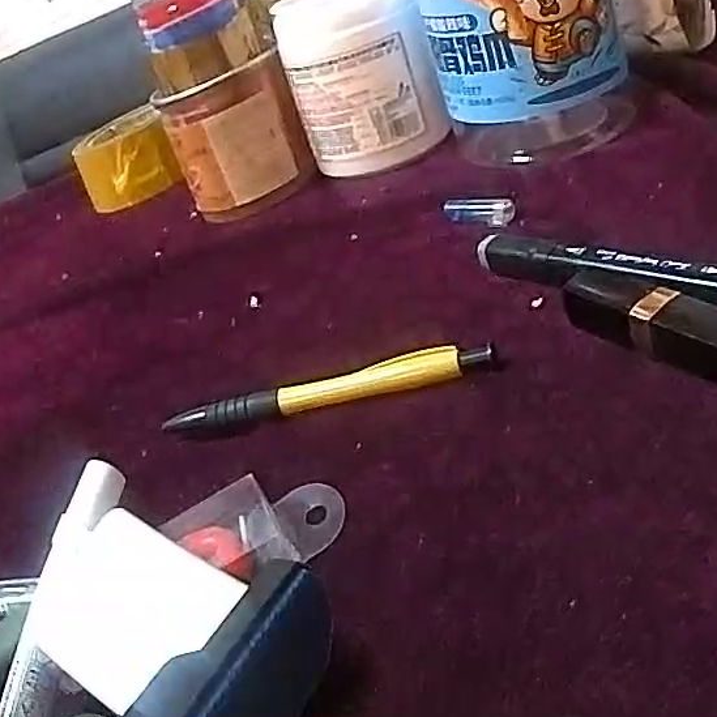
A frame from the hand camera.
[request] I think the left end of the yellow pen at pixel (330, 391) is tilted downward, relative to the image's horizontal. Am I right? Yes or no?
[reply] Yes.
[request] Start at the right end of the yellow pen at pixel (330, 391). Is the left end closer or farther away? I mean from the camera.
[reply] Farther away.
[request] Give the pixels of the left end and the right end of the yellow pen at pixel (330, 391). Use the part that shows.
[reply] (165, 431) and (497, 350)
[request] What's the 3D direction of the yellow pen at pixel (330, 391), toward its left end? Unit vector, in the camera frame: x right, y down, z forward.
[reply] [-0.92, 0.23, 0.31]
